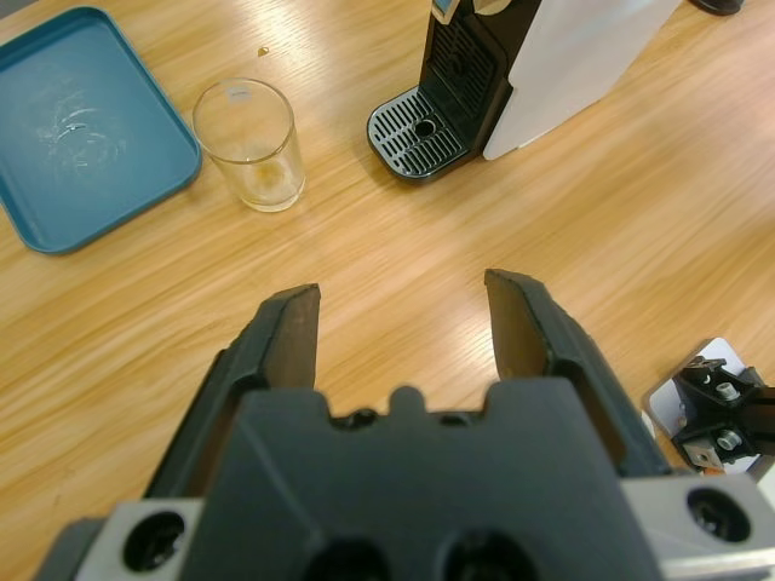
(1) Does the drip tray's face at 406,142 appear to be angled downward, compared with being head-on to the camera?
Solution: no
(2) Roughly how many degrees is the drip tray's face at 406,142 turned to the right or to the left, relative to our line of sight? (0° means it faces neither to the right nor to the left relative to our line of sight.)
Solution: 6 degrees right
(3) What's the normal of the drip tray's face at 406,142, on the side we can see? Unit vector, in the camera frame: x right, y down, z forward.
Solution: x=0.03, y=-0.21, z=-0.98
